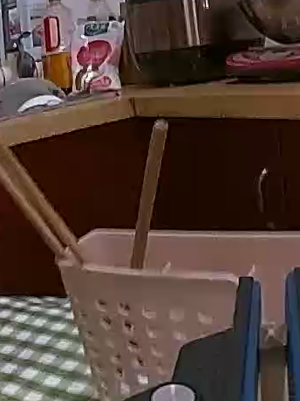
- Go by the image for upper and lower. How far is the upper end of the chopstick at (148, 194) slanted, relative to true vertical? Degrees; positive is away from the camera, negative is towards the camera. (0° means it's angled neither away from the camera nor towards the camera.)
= -23
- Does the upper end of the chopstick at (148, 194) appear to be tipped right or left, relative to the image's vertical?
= right
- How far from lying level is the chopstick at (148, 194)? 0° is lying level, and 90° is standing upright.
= 63 deg
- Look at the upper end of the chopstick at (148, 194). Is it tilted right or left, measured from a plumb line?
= right
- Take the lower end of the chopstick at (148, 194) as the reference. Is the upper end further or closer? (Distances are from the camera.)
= closer
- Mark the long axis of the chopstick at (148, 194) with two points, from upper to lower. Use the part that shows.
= (162, 118) and (136, 269)
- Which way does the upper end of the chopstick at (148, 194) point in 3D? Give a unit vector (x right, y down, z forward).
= [0.14, -0.79, -0.60]
